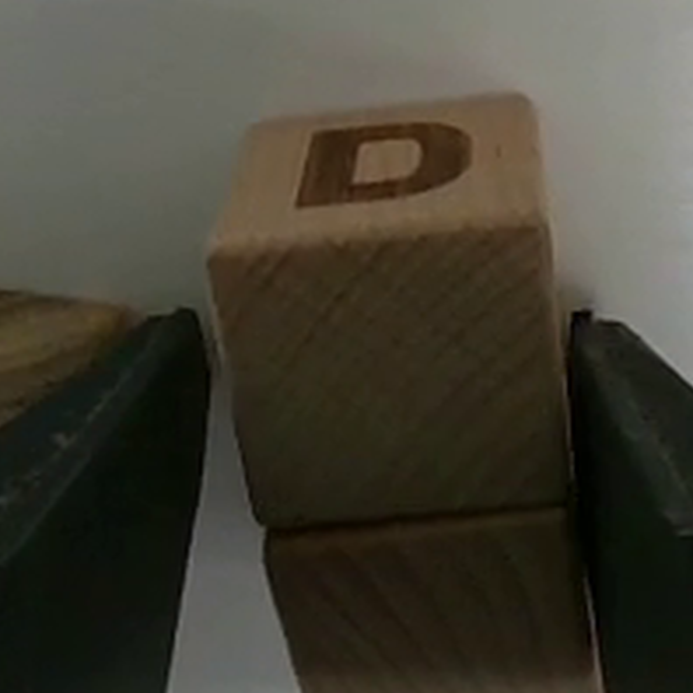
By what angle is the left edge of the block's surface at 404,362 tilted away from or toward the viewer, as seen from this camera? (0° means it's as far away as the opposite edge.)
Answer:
away by 3 deg
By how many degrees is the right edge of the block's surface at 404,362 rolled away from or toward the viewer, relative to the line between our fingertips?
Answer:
toward by 2 deg
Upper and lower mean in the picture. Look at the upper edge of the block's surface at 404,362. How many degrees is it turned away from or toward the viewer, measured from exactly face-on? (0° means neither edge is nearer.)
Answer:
toward by 31 deg
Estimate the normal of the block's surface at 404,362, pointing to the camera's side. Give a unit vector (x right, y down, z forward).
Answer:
[-0.08, 0.50, -0.86]
